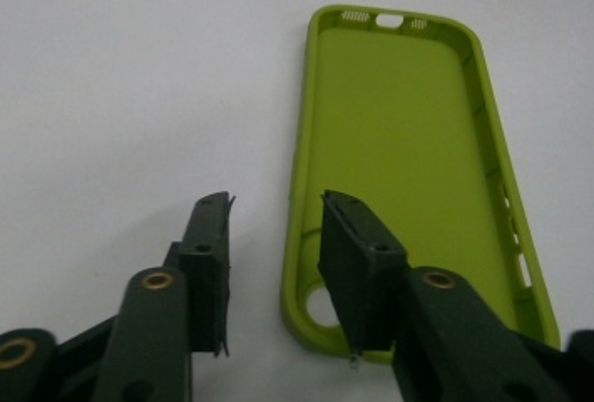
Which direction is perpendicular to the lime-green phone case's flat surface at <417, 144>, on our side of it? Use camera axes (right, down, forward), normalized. (0.16, -0.47, -0.87)
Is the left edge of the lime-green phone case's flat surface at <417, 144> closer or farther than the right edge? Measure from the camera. Closer
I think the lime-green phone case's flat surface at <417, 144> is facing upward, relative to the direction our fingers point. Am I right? Yes
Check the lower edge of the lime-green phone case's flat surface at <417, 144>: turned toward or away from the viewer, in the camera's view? Toward
